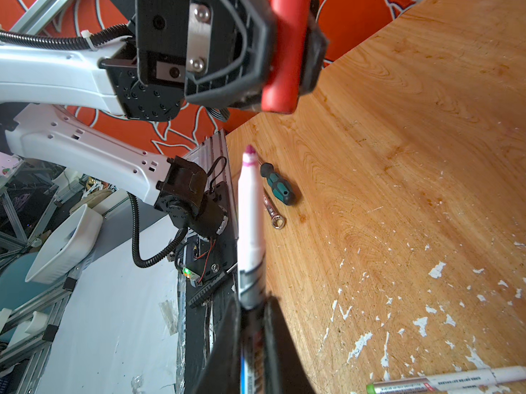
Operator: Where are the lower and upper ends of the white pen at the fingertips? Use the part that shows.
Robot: 253,393 and 250,145
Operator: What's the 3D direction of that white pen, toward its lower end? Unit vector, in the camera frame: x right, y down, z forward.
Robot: [0.01, 0.96, 0.27]
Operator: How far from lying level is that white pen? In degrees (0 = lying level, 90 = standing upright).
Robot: 45°
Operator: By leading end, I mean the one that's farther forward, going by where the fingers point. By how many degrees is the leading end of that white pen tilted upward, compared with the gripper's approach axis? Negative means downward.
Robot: 73
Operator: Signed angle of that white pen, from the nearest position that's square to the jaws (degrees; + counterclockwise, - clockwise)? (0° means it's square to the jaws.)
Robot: 1
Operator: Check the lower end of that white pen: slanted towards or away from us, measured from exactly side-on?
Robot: away
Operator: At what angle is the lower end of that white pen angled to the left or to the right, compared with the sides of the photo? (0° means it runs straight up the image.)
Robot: 1° right
